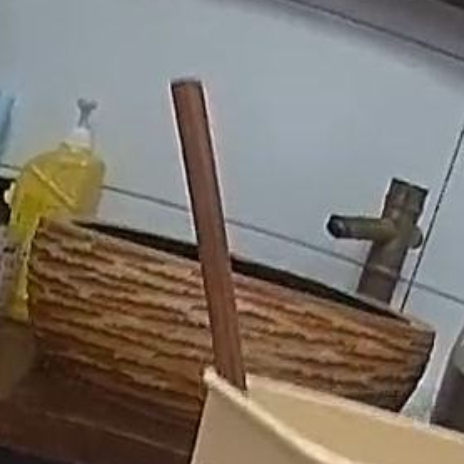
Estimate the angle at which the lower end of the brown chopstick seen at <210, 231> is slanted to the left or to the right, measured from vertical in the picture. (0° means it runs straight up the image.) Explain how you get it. Ends: lower <233, 387>; upper <184, 78>
Result: To the right by 9°.
